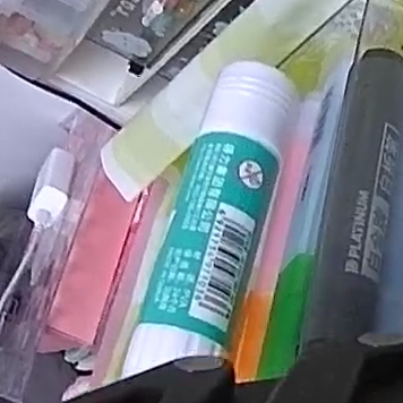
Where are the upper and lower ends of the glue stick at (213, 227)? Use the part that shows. (264, 64) and (167, 390)
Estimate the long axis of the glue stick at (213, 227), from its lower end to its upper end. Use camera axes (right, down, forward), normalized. (0.28, -0.84, 0.47)
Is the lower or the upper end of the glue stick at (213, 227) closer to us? Lower.
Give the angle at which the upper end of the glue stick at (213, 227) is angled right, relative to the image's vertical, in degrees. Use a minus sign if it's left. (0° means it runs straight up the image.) 17
